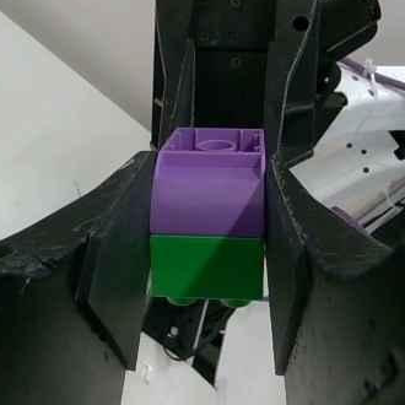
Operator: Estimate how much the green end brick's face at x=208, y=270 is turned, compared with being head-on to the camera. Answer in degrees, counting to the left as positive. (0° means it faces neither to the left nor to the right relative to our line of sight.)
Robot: 5
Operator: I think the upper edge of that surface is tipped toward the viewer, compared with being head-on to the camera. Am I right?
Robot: yes
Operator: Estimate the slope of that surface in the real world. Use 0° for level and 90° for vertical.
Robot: 78°
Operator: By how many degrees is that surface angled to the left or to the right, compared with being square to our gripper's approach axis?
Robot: left by 2°
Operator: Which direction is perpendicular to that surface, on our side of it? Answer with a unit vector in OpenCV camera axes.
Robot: [-0.09, 0.41, -0.91]
